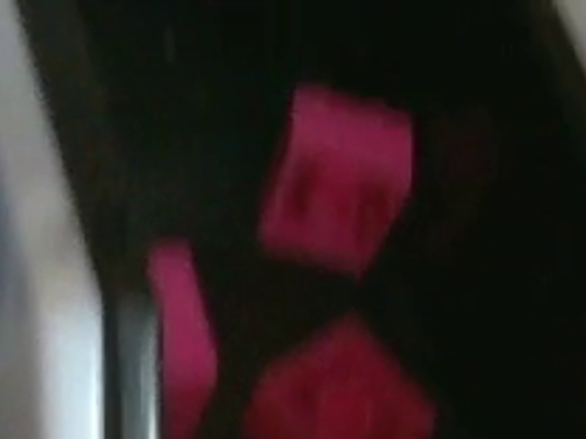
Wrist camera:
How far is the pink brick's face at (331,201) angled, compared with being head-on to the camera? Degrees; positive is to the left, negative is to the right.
-3
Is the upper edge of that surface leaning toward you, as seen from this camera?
Yes.
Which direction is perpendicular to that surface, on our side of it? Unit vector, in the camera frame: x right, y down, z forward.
(0.01, 0.59, -0.81)
